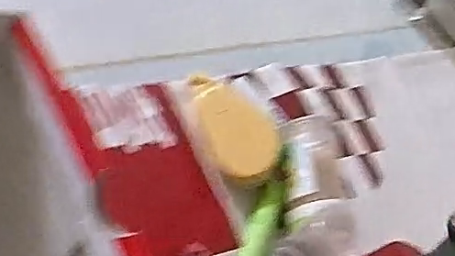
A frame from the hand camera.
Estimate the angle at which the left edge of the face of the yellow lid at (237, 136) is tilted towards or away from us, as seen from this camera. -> Towards by 4°.
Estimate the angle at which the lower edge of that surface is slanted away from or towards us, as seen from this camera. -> Towards by 27°.
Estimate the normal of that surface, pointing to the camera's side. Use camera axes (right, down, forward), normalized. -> x=0.05, y=-0.46, z=-0.88
